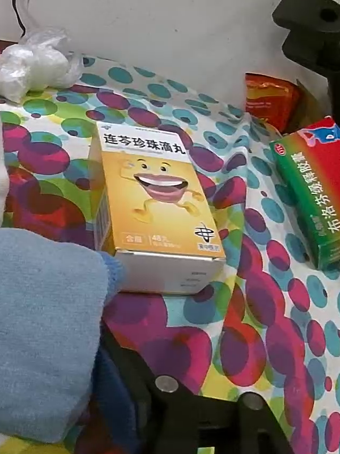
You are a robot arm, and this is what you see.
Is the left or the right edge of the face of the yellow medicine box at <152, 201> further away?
Right

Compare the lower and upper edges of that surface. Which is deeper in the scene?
Upper

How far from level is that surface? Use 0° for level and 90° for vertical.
4 deg

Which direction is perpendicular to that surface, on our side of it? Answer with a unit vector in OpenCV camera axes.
[0.37, -0.62, -0.69]

